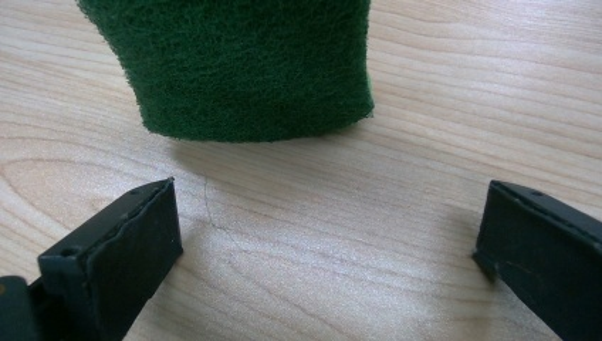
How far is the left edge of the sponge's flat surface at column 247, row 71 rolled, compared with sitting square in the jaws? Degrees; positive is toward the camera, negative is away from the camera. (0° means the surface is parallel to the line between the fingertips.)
2
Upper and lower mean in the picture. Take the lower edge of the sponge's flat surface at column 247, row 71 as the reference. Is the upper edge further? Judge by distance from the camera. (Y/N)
N
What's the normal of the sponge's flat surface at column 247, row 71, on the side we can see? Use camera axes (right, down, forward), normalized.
[0.04, 0.90, -0.43]
